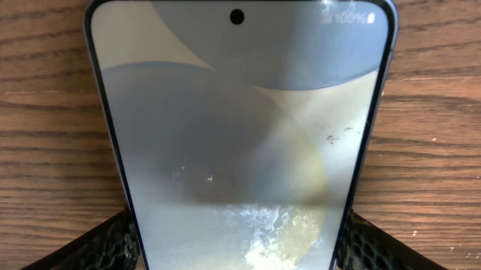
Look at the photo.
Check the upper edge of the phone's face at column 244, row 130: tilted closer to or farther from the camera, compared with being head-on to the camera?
closer
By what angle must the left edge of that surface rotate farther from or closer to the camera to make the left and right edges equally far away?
0 degrees
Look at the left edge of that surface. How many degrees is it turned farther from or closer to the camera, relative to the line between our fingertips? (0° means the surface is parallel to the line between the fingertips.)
farther by 1 degree
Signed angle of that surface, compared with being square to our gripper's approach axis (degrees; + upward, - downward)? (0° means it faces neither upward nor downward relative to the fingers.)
0
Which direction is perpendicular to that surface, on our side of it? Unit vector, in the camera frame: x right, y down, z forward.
x=-0.02, y=0.44, z=-0.90
